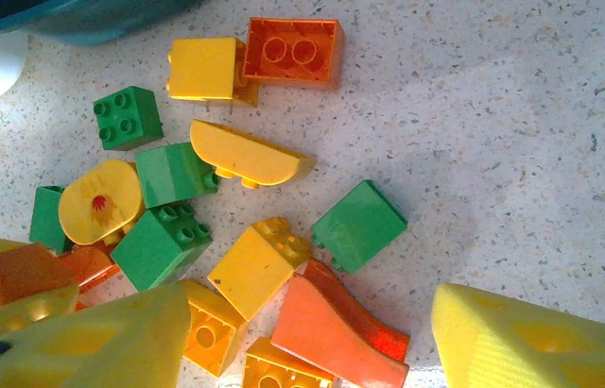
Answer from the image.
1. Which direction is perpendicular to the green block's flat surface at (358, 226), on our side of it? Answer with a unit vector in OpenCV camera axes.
(-0.29, 0.06, -0.95)
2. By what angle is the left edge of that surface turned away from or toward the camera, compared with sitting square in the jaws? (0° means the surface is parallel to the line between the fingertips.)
16 degrees away from the camera
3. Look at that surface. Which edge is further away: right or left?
The left edge
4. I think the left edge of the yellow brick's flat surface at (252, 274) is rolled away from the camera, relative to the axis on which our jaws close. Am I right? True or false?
True
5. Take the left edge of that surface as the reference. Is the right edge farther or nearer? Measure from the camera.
Nearer
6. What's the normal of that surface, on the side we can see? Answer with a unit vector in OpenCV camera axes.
(-0.30, 0.05, -0.95)
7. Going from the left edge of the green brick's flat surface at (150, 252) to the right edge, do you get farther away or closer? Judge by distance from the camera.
Closer
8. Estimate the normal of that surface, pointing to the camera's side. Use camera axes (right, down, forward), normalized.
(-0.29, 0.06, -0.96)
